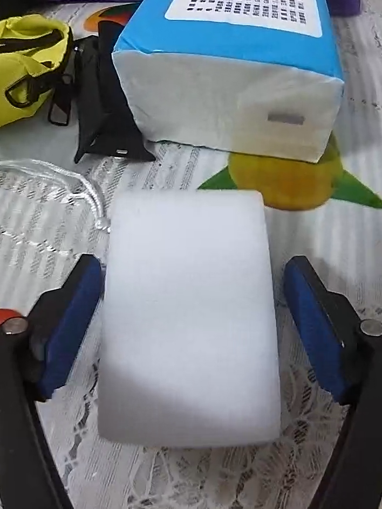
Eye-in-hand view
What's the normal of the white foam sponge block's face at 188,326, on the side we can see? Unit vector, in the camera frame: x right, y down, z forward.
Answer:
x=-0.02, y=-0.34, z=-0.94
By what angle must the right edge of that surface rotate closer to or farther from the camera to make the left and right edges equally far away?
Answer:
Turn it 2° farther from the camera
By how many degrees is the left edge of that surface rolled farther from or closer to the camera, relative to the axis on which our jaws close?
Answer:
1° farther
